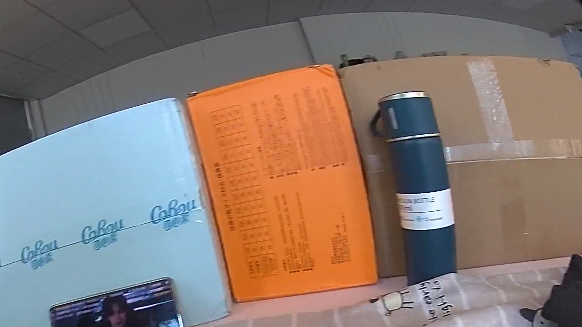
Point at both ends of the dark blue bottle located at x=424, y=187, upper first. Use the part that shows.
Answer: x=404, y=91 and x=431, y=284
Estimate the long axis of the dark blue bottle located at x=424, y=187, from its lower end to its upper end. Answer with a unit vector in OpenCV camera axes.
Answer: [-0.20, -0.98, 0.00]
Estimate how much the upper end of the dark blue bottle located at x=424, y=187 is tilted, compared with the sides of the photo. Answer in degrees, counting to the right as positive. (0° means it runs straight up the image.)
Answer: -8
